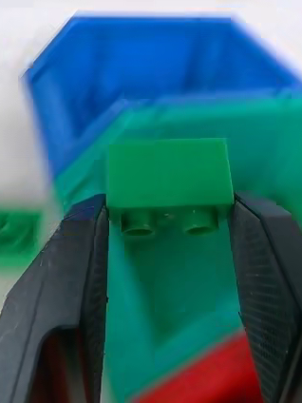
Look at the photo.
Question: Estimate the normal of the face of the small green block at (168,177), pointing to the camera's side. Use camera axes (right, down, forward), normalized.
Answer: x=-0.02, y=-0.37, z=-0.93

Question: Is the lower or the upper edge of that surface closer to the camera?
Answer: the lower edge

